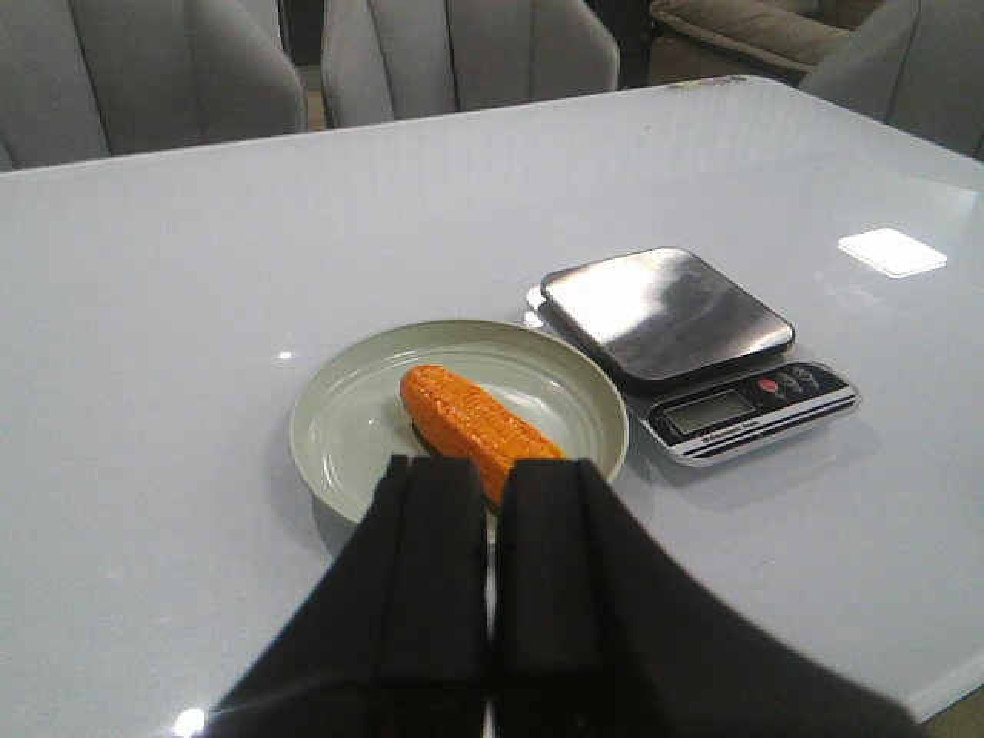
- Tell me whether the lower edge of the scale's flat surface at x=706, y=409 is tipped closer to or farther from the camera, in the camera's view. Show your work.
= Normal (right, down, forward): (0.07, -0.73, -0.68)
Result: Closer
